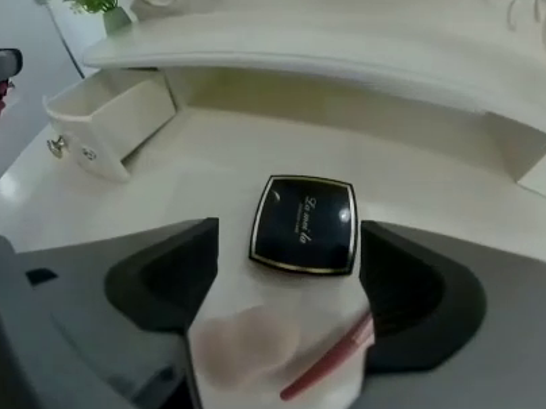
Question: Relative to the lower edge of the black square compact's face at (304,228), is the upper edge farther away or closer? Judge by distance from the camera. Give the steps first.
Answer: Normal (right, down, forward): [-0.08, -0.32, -0.95]
Result: farther away

